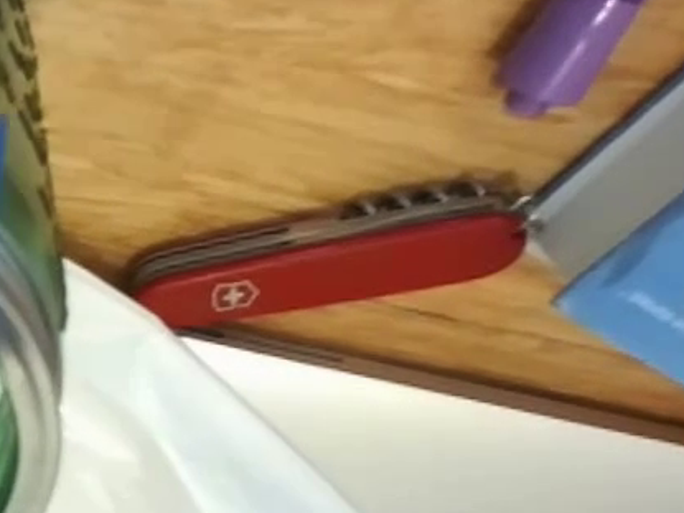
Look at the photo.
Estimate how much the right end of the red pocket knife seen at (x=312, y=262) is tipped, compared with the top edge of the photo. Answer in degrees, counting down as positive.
-12
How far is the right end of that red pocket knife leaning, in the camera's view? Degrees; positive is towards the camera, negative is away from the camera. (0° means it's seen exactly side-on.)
-11
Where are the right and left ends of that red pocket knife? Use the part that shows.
(x=524, y=217) and (x=128, y=302)
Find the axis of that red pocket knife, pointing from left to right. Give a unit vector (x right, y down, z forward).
x=0.96, y=-0.18, z=0.21
